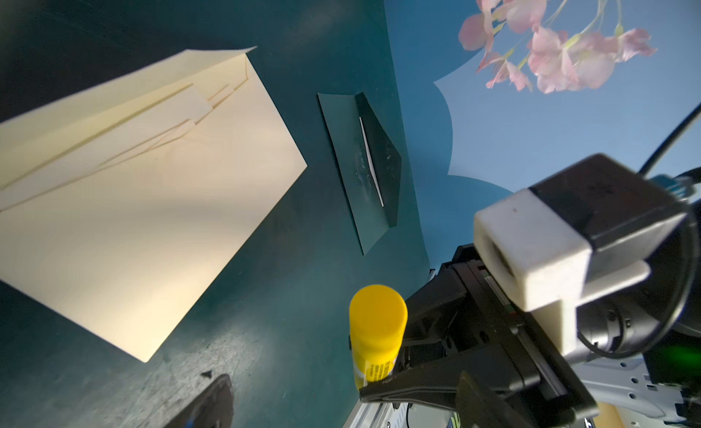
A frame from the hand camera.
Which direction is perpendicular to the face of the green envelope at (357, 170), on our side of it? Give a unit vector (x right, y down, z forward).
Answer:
(0.84, -0.13, -0.53)
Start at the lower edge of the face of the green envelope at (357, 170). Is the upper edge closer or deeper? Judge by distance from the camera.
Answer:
Deeper
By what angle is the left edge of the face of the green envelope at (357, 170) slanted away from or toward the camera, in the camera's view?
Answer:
Toward the camera by 61°
